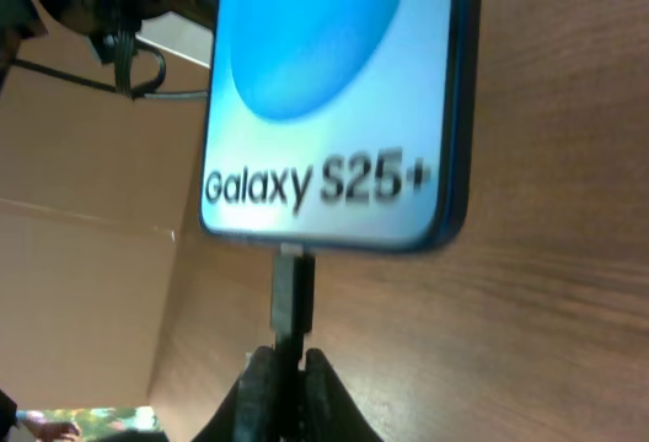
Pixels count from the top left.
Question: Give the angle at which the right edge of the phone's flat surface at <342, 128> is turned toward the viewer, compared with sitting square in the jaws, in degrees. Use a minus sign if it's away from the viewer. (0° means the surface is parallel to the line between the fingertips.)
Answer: 38

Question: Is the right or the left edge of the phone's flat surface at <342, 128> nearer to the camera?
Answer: right

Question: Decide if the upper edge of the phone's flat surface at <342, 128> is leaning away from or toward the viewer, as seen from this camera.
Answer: away

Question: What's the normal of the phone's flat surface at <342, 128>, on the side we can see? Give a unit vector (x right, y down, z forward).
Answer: (-0.56, -0.13, -0.82)

